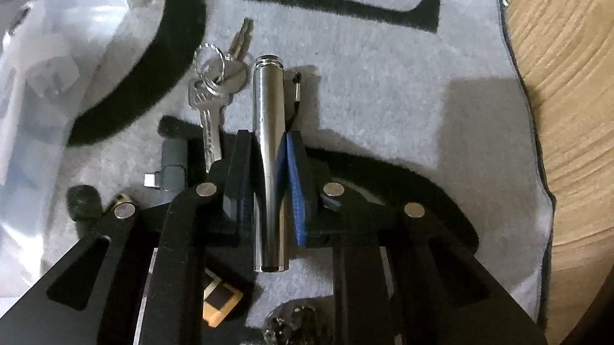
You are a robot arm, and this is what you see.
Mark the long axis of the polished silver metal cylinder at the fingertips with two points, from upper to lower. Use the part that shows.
<269, 55> and <269, 271>

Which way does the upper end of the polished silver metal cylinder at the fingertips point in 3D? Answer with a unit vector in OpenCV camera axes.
[-0.05, -0.99, 0.12]

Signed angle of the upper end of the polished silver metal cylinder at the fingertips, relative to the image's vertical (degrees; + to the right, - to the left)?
0

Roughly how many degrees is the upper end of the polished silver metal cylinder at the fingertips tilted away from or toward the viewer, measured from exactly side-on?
11° away from the viewer

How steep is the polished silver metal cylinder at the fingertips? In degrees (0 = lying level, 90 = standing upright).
3°

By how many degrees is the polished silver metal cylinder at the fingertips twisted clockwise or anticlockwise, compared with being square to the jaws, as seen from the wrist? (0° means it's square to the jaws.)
0°

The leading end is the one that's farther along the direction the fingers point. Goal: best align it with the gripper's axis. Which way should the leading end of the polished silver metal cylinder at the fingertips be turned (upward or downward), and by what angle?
turn it 47° downward

